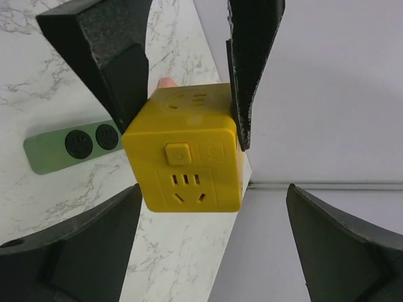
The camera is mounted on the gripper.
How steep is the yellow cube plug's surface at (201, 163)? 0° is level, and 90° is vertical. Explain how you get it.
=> Normal (right, down, forward): x=-0.15, y=0.56, z=-0.82
Up: x=0.86, y=-0.05, z=-0.51
Result: 75°.
